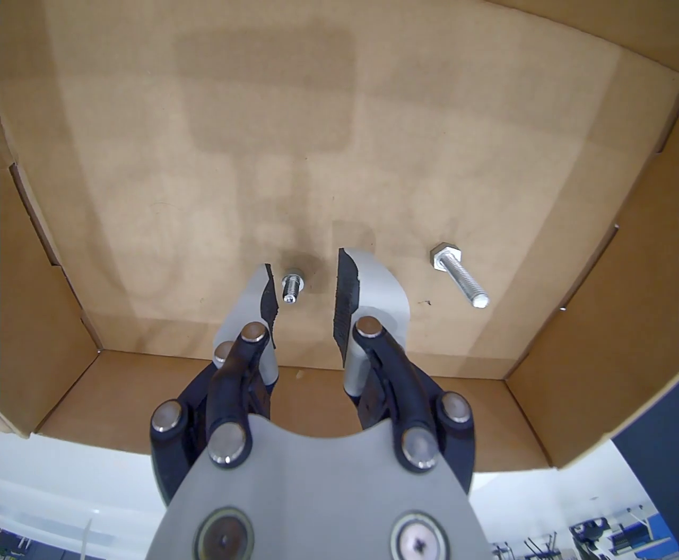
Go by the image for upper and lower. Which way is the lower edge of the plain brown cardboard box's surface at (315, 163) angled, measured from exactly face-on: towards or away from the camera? Away.
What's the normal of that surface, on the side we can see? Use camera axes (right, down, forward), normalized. (0.02, 0.56, -0.83)
